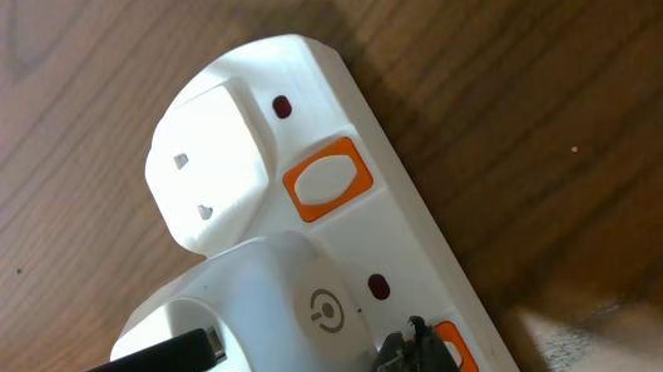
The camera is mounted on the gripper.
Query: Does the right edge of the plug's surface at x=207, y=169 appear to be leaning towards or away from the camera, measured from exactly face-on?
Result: Towards
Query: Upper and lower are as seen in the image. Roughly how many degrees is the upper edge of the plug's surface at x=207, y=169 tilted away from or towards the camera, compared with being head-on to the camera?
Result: Towards by 2 deg
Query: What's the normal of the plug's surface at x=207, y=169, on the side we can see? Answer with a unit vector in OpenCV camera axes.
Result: [-0.55, 0.04, -0.83]
